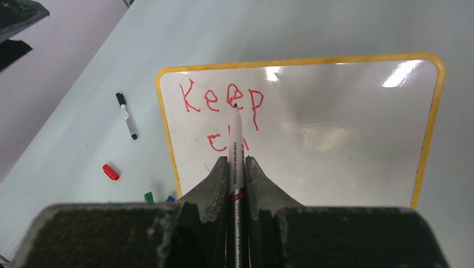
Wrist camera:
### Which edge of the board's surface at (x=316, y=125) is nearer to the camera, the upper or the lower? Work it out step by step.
Normal (right, down, forward): (-0.31, 0.33, -0.89)
Result: The upper edge

